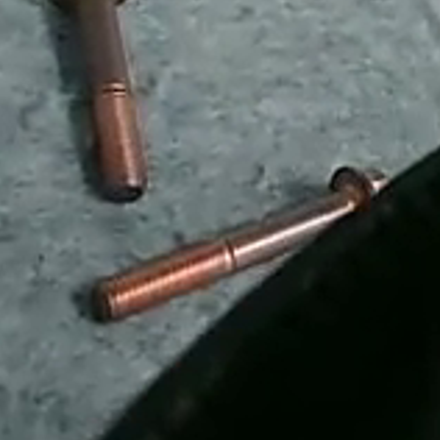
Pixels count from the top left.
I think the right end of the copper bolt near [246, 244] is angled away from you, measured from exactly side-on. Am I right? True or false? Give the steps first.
Ends: right [387, 180]; left [93, 313]
Axis, left to right (right, down, forward): x=0.81, y=-0.33, z=0.48
Result: true
